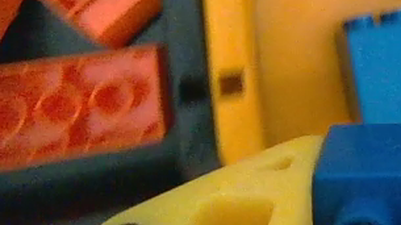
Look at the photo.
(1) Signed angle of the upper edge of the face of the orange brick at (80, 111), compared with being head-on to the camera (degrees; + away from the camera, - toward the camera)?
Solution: -8
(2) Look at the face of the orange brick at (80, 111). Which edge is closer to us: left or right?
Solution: Right.
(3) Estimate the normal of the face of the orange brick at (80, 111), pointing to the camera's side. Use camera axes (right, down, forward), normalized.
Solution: (-0.12, 0.15, -0.98)
